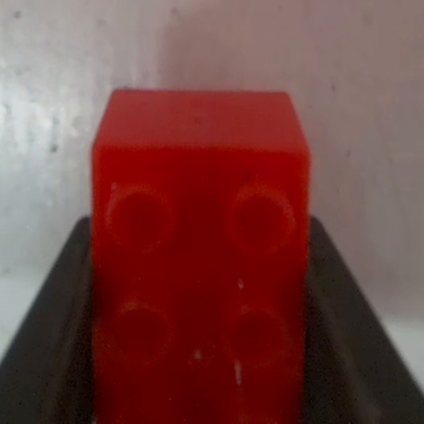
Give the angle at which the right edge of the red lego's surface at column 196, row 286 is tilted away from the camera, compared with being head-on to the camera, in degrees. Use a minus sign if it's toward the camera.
1
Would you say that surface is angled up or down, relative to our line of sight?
Down
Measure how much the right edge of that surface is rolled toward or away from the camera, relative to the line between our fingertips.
1 degree toward
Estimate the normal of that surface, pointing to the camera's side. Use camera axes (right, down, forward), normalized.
x=0.03, y=0.47, z=-0.88
